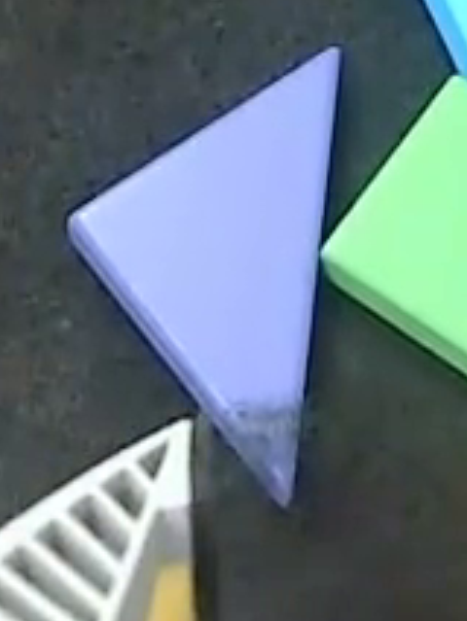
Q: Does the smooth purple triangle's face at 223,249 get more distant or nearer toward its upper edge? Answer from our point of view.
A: more distant
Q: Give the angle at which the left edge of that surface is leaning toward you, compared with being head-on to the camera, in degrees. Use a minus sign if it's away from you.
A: 3
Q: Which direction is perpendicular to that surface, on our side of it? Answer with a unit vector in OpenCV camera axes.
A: [0.06, -0.30, -0.95]
